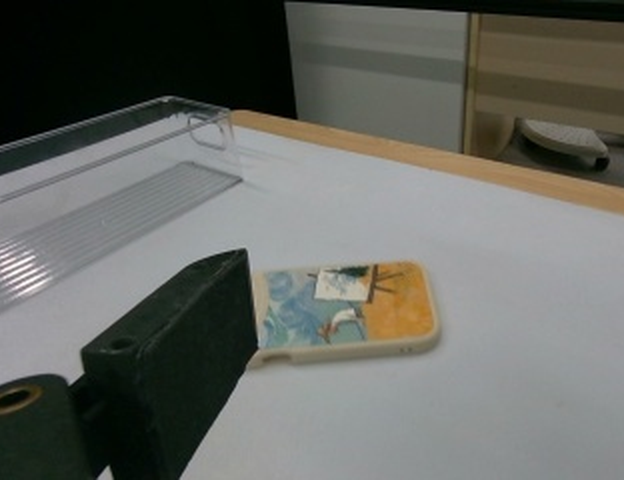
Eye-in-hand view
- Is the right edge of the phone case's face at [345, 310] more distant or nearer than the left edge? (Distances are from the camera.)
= nearer
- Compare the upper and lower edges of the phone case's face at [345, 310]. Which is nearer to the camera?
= the lower edge
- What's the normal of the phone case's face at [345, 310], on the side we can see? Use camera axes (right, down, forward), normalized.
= [-0.15, -0.81, -0.57]
